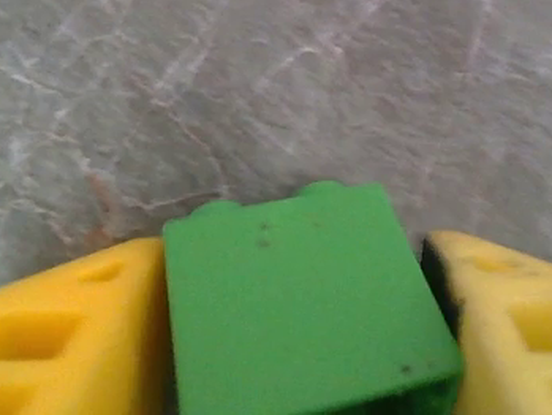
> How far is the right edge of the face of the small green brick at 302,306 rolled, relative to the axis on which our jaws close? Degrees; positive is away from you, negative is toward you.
6
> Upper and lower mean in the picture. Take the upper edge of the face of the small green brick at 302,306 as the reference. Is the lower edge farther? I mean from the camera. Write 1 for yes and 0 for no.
0
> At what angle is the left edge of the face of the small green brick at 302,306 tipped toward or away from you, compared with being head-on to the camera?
Toward by 5 deg
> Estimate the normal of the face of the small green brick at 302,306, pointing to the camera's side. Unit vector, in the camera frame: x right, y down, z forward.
(0.05, -0.53, -0.85)
